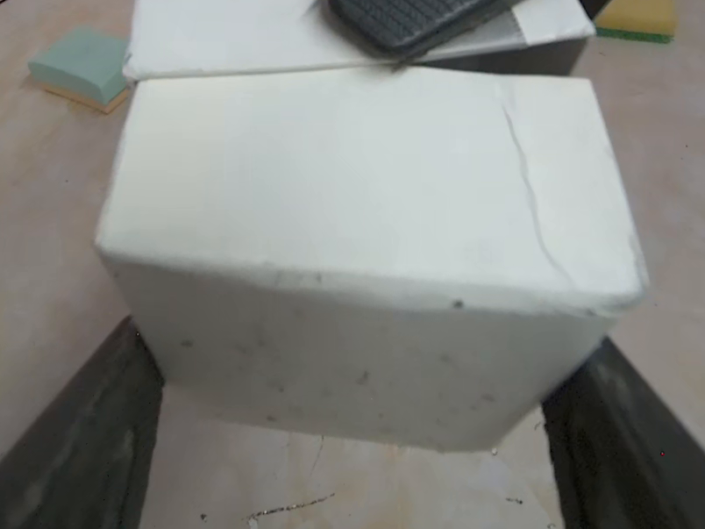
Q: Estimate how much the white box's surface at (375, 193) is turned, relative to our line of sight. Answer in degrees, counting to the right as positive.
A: 4
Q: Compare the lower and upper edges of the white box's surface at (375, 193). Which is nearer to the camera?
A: Lower.
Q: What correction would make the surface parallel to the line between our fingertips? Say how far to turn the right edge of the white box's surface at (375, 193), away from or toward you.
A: Turn it 1 deg toward me.
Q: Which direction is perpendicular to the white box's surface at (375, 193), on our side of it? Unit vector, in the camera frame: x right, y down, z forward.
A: [0.03, -0.38, -0.93]
